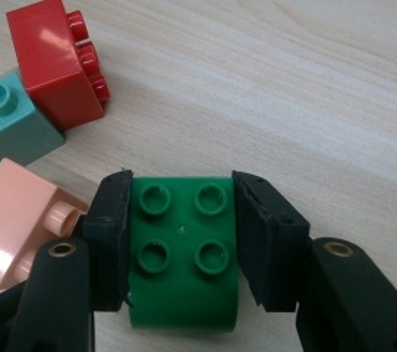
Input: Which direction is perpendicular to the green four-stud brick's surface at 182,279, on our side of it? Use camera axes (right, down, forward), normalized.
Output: x=0.10, y=-0.25, z=-0.96
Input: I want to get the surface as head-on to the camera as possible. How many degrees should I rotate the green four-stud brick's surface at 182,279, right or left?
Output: Turn it left by 3 degrees
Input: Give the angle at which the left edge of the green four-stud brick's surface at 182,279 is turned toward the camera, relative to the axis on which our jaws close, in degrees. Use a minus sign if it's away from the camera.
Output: -2
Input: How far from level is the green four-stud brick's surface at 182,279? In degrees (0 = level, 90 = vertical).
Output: 2 degrees
